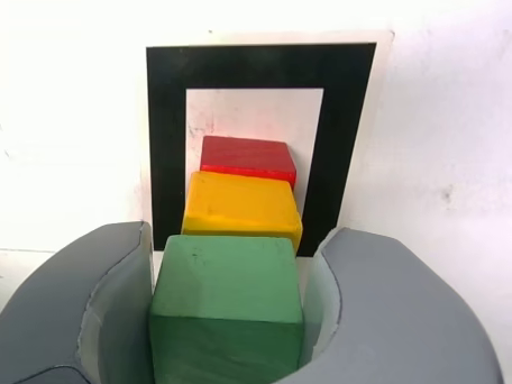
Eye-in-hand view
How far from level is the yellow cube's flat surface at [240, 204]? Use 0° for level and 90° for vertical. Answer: 86 degrees.
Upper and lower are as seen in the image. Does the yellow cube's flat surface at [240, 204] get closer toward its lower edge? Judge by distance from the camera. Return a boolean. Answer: True
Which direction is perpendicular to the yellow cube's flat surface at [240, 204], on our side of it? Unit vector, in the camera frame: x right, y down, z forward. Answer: x=0.16, y=-0.88, z=-0.45
